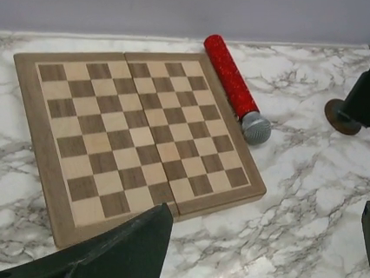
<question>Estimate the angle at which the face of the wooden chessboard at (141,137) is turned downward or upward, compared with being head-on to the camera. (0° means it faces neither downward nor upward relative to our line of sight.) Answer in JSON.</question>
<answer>{"direction": "up", "degrees": 33}</answer>
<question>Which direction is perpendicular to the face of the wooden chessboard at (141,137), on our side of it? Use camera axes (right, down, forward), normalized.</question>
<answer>[0.21, -0.54, -0.82]</answer>
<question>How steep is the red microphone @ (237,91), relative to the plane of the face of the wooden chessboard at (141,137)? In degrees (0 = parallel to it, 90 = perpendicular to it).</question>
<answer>3 deg</answer>
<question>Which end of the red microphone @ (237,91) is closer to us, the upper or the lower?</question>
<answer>the lower end</answer>
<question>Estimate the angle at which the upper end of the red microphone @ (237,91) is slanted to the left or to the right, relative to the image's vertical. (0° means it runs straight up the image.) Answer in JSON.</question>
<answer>{"direction": "left", "degrees": 27}</answer>
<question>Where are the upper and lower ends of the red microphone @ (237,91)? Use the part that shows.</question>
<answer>(208,36) and (263,142)</answer>
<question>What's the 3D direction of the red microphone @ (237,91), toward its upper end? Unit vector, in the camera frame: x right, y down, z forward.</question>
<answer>[-0.32, -0.80, 0.51]</answer>
